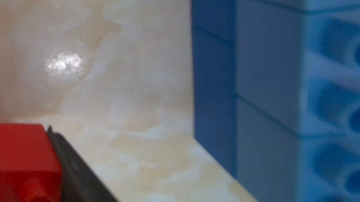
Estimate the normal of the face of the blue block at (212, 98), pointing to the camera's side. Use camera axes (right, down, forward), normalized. [-0.86, 0.22, -0.46]
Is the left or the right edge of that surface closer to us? right
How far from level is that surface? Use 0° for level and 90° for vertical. 89°
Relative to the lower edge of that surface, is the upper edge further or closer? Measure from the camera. closer
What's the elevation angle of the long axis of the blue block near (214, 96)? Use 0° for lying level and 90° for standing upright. 3°
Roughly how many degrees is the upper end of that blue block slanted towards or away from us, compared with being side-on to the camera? 28° towards
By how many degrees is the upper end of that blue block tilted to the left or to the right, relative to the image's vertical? 3° left
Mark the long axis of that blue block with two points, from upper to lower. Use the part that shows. (211, 27) and (218, 172)
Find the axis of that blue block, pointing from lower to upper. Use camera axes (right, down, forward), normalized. [0.03, -0.88, -0.48]
